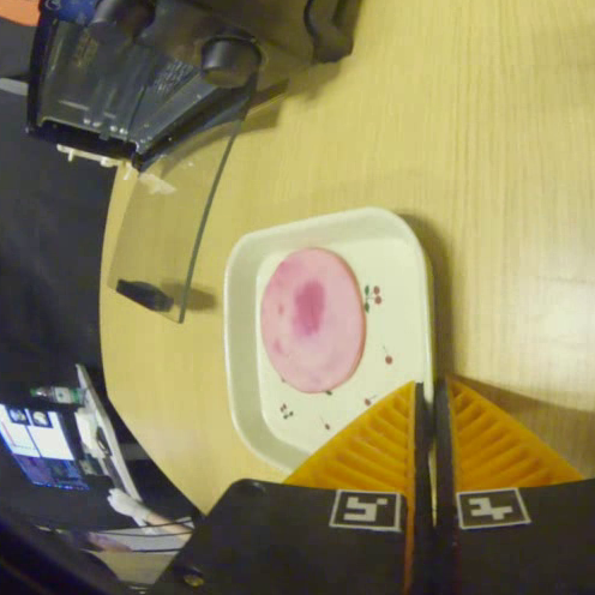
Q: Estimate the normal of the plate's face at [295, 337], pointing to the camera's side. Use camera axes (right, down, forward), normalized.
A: (-0.74, 0.04, -0.67)
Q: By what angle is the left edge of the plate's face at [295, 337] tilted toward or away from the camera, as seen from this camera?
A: 49° away
